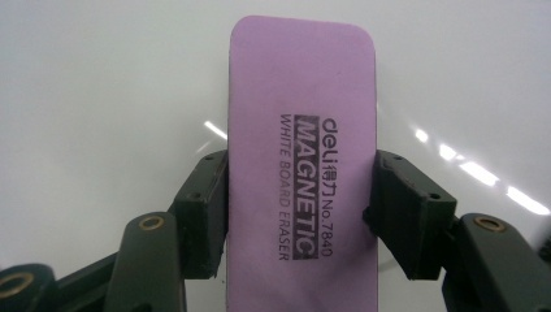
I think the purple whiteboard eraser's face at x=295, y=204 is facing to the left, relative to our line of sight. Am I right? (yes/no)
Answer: no
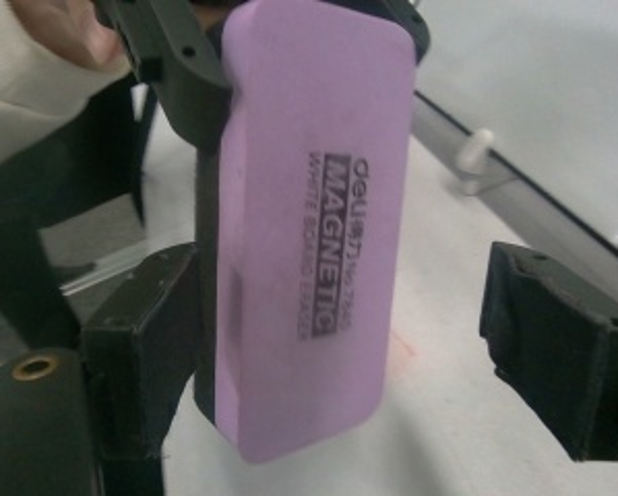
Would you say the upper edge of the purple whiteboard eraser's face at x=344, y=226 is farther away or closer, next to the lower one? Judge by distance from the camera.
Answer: closer
